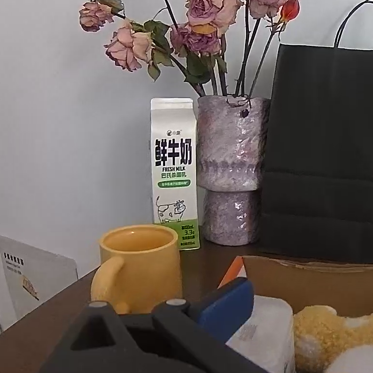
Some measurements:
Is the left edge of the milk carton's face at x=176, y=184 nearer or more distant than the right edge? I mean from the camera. nearer
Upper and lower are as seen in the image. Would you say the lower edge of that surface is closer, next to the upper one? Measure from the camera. nope
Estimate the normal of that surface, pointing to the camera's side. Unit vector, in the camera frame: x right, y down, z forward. [0.17, 0.17, -0.97]
